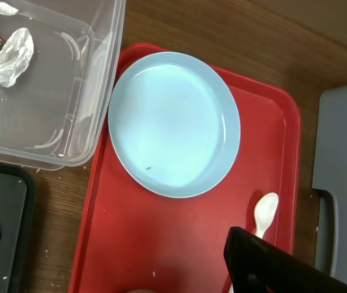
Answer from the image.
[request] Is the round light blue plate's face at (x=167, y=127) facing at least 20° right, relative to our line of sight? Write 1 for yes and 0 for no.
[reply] 1
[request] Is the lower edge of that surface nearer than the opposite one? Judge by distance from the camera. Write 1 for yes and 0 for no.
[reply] 1
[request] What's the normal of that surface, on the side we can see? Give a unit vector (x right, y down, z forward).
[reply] (0.50, -0.11, -0.86)
